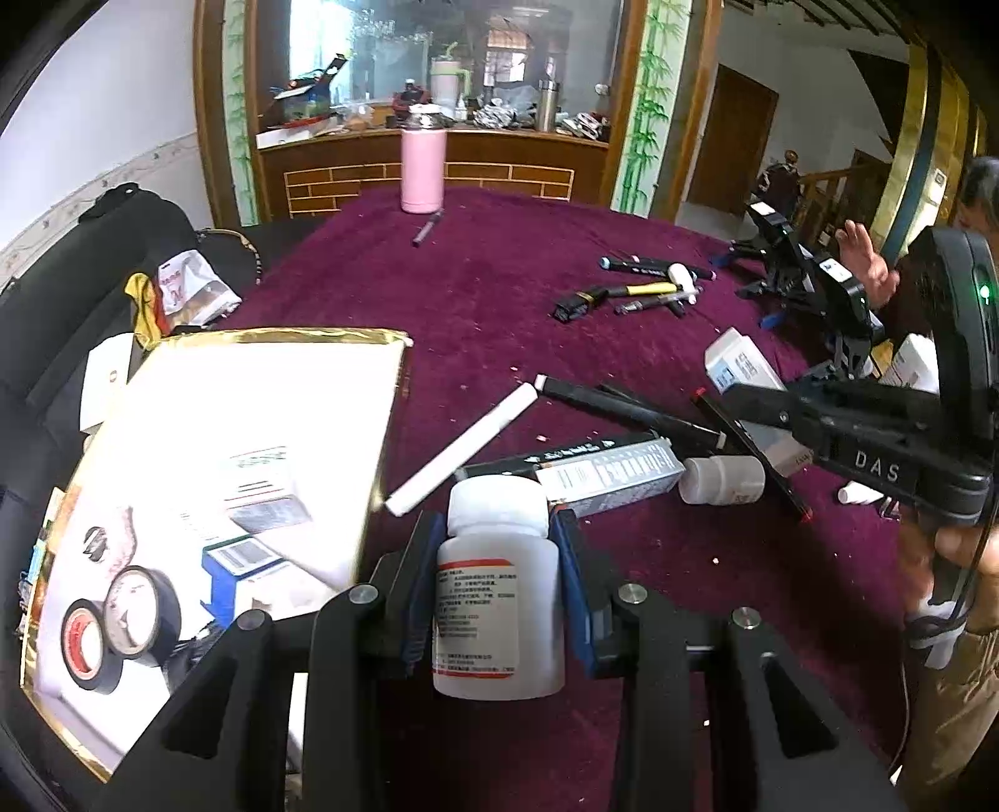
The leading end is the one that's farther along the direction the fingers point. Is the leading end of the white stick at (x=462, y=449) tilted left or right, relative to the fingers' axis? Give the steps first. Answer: Ends: right (x=534, y=386); left (x=390, y=511)
Axis, left to right (right, down, forward): x=0.65, y=-0.55, z=0.53
Fingers: x=-0.01, y=-0.23, z=0.97
Result: right
